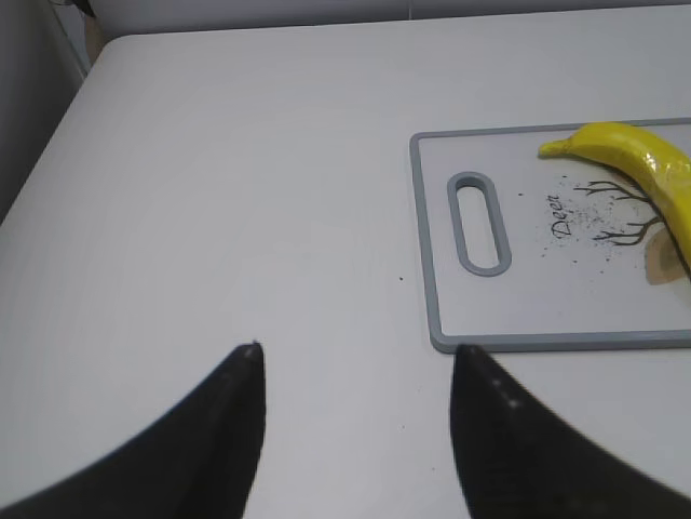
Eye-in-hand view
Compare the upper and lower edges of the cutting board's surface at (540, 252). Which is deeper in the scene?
the upper edge
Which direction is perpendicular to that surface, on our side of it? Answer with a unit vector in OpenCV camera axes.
[-0.08, -0.60, -0.80]
